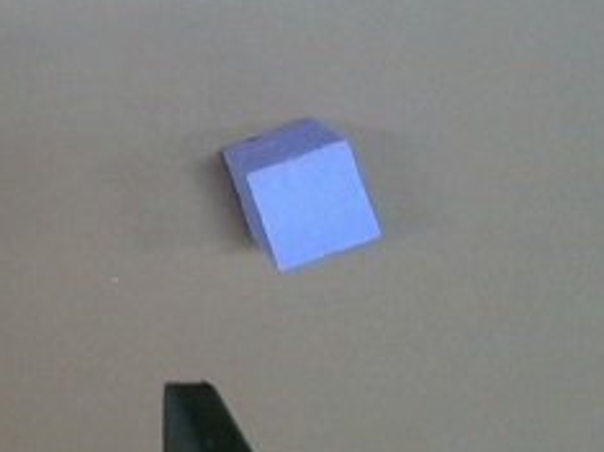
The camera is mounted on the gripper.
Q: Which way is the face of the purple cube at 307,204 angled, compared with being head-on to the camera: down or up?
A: Down
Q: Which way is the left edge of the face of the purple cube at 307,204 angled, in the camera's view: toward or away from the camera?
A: Toward the camera
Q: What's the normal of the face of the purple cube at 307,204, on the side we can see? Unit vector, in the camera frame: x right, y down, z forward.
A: [0.28, 0.29, -0.92]
